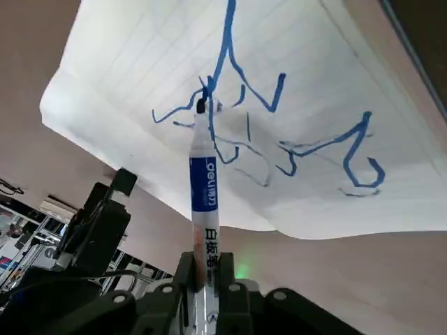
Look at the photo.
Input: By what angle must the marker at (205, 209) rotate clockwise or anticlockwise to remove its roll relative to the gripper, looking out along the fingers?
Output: Turn it clockwise by 1°
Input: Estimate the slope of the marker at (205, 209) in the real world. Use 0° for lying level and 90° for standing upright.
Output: 49°
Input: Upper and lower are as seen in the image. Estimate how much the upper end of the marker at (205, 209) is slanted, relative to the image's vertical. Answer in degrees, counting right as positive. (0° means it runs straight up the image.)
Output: -2
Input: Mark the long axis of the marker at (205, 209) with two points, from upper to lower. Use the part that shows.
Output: (200, 97) and (210, 334)
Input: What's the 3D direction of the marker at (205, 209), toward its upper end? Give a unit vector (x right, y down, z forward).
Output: x=-0.03, y=-1.00, z=-0.06
